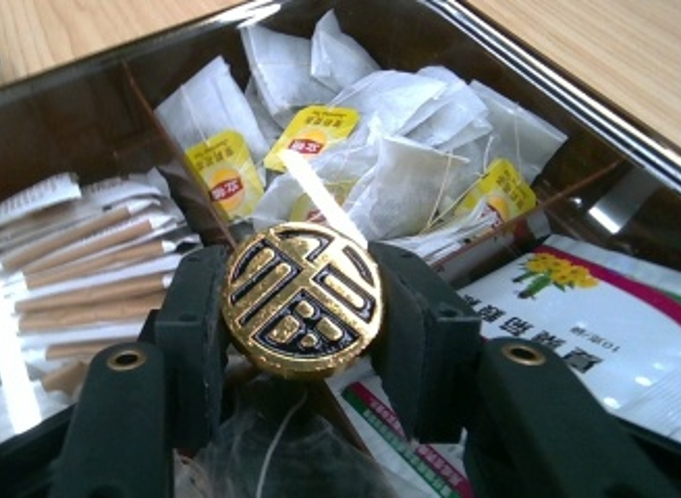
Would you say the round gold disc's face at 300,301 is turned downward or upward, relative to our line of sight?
Up.
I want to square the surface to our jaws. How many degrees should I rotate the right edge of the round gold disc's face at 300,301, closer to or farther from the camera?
Turn it farther from the camera by 6 degrees.
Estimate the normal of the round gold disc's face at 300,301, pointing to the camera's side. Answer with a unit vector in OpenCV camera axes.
x=0.06, y=-0.53, z=-0.84
